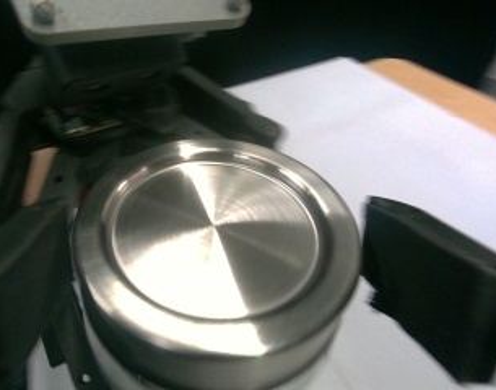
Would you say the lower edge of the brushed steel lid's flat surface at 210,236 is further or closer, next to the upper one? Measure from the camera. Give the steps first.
Normal (right, down, forward): [0.18, -0.61, -0.77]
Result: closer
